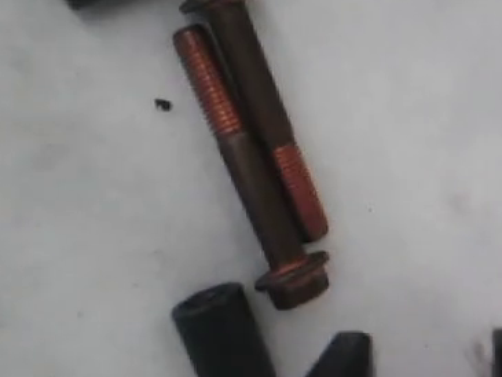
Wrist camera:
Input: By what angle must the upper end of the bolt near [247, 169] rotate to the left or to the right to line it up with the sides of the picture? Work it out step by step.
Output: Ends: upper [183, 28]; lower [306, 302]
Result: turn it right by 24 deg
